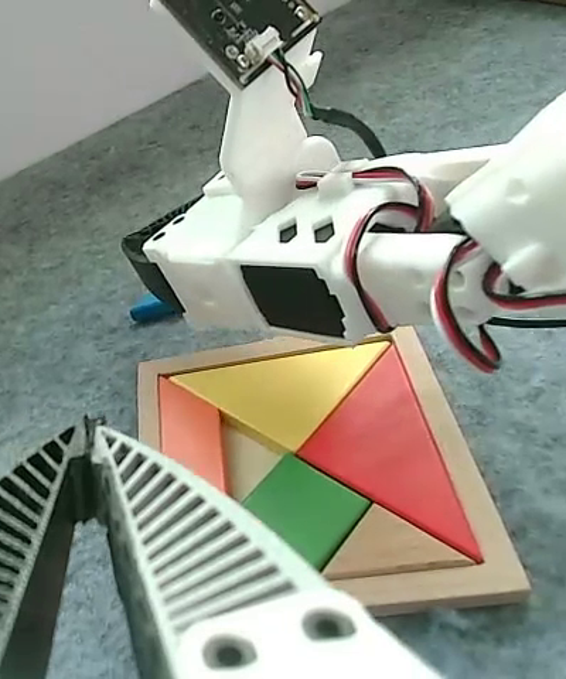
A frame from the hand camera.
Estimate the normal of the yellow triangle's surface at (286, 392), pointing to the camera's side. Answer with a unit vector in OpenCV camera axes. [-0.09, -0.68, -0.73]
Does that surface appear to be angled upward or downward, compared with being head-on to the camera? Up
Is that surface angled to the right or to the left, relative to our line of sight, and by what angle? Left by 6°
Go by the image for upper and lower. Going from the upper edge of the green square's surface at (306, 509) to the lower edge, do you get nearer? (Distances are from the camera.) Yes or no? Yes
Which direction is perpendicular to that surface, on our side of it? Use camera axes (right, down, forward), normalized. [-0.08, -0.69, -0.72]
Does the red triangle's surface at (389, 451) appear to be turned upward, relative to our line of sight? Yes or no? Yes
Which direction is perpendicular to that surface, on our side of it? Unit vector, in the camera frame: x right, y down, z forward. [-0.07, -0.69, -0.72]
